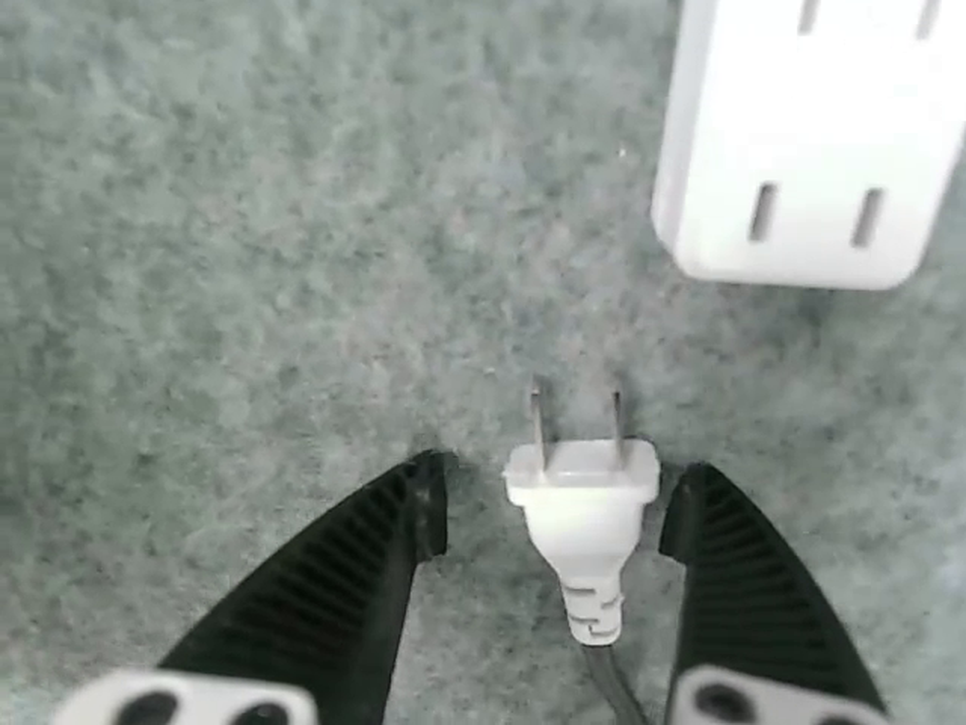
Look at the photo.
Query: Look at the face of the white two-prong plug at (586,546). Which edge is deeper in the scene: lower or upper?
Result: The lower edge.
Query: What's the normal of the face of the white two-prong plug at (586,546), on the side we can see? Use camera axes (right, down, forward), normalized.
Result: (-0.02, 0.45, -0.89)
